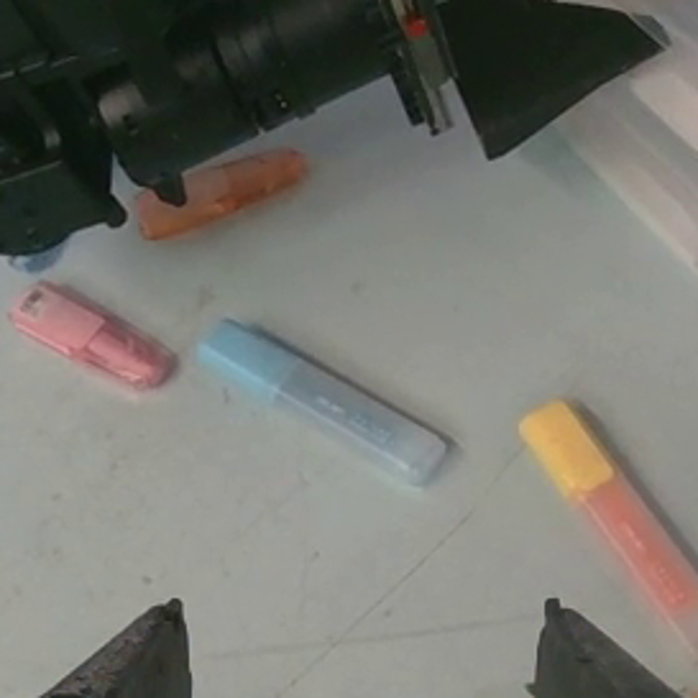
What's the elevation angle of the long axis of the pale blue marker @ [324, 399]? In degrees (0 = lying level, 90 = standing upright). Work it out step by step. Ends: left [206, 332]; right [439, 465]
Axis, right to left (right, down, forward): (-0.82, -0.45, 0.36)
Up: (-0.17, -0.57, -0.80)
Result: 6°
